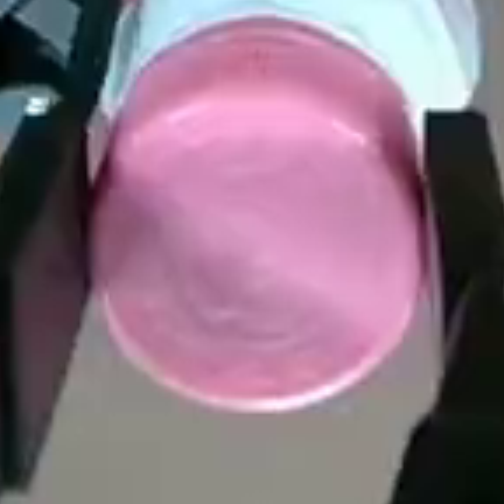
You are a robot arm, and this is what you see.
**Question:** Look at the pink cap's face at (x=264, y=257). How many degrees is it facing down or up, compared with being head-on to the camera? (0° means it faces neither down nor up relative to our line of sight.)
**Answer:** 20° down

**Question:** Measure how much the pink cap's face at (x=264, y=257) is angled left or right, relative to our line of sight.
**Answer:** 3° left

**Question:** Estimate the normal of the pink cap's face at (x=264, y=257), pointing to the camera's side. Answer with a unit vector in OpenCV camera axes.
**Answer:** [-0.06, 0.34, -0.94]

